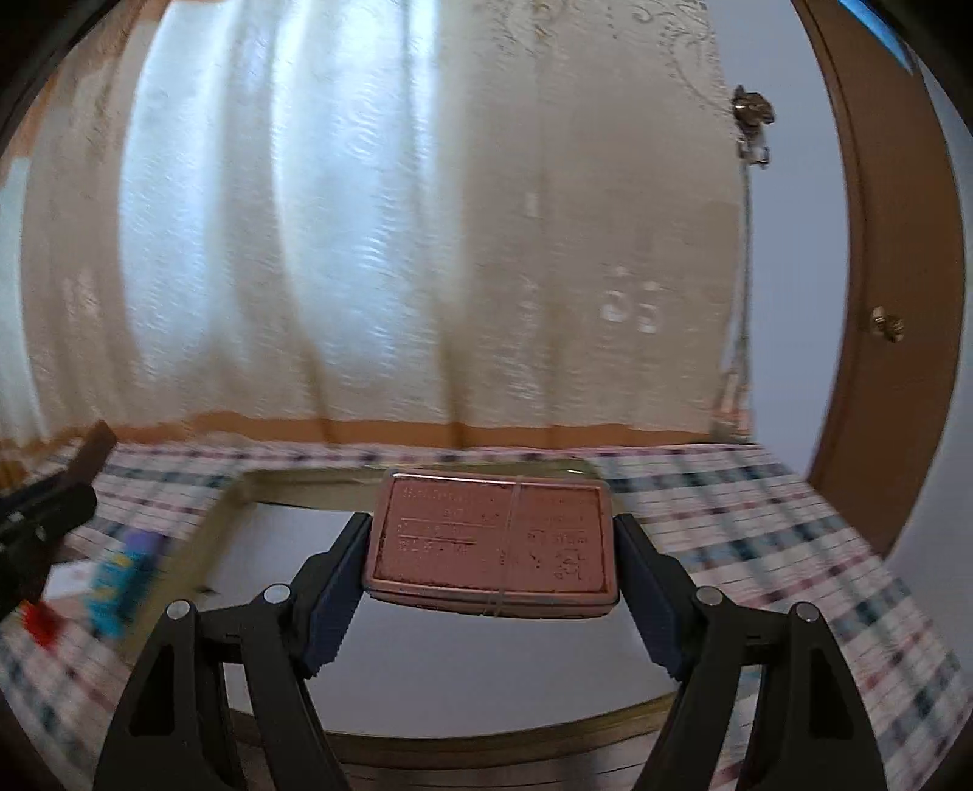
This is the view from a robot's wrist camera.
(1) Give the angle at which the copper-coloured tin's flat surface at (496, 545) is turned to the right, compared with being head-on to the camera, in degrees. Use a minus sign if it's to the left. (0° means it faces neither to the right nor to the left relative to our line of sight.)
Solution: 2
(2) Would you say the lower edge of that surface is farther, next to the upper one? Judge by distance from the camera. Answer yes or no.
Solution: No
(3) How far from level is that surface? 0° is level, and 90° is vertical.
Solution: 24°
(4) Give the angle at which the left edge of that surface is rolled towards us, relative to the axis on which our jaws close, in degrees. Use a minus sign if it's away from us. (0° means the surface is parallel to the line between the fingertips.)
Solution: 1
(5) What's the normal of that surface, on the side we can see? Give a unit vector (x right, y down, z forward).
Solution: (0.01, -0.72, -0.70)
